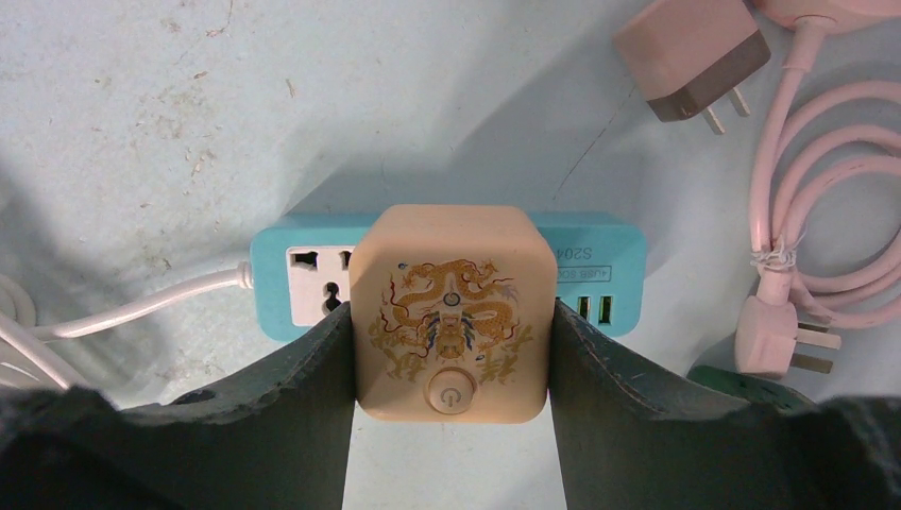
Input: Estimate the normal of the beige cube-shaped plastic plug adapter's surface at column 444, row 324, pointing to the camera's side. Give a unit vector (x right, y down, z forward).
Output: [0.00, 0.23, -0.97]
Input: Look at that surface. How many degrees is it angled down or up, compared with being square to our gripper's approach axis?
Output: up by 37°
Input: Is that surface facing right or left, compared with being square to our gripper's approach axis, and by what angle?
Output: right by 1°
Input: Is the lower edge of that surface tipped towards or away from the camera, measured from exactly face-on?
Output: away
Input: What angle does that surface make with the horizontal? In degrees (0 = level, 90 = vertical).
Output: 2°
